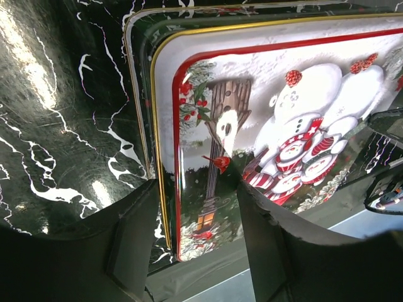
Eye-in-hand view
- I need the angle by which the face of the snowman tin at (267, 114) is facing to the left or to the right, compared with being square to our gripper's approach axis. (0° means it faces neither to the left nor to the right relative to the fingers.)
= 25 deg to the right
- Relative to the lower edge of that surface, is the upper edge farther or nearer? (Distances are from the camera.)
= nearer
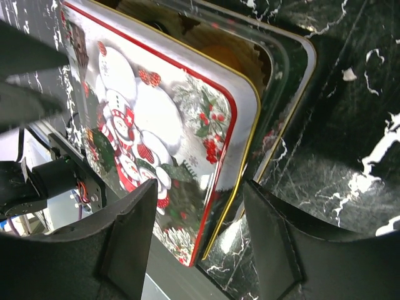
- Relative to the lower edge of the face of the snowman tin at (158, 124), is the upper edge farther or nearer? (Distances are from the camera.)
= nearer
